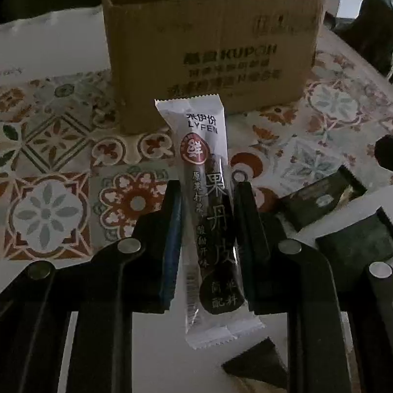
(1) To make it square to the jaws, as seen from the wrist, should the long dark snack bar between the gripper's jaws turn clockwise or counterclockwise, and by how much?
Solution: turn it 6 deg CW
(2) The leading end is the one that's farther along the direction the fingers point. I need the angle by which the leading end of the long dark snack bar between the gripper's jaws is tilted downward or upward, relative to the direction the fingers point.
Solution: 52 deg up
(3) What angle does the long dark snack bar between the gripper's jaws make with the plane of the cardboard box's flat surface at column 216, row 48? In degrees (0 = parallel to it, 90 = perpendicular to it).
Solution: 63 deg
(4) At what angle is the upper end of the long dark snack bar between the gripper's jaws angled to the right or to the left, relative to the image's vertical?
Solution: 5 deg left
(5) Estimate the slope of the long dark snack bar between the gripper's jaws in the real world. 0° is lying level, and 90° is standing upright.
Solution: 26 deg
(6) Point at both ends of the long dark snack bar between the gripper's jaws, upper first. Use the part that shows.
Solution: column 198, row 96 and column 219, row 345
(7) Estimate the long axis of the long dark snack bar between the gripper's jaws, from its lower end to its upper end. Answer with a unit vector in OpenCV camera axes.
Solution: [-0.07, -0.99, 0.13]
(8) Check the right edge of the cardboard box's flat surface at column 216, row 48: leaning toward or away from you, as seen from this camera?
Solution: away
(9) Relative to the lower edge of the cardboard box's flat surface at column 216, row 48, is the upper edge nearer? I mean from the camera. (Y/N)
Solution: Y
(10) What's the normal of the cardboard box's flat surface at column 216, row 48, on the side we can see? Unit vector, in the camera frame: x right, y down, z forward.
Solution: [0.31, 0.81, -0.49]
